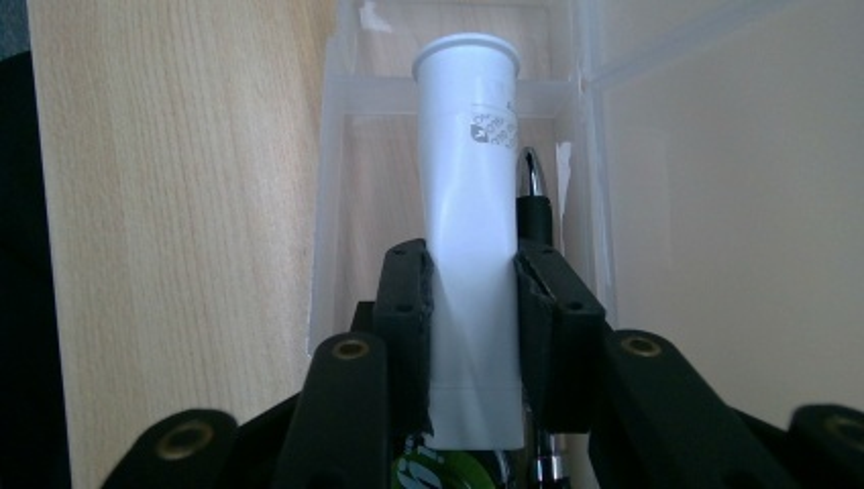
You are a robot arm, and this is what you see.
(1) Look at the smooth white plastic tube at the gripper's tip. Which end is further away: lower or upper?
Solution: the upper end
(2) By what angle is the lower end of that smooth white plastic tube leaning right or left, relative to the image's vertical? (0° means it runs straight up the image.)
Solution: right by 1 degree
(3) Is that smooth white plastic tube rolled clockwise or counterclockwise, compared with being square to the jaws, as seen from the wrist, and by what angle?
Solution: counterclockwise by 1 degree
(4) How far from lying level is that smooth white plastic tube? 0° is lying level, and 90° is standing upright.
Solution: 4 degrees
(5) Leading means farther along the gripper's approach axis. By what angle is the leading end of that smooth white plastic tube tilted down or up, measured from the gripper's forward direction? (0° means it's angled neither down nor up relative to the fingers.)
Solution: up by 65 degrees
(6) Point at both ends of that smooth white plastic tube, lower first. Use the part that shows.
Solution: <472, 449> and <462, 35>
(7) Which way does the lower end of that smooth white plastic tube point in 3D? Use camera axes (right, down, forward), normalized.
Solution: (0.02, 0.99, -0.12)
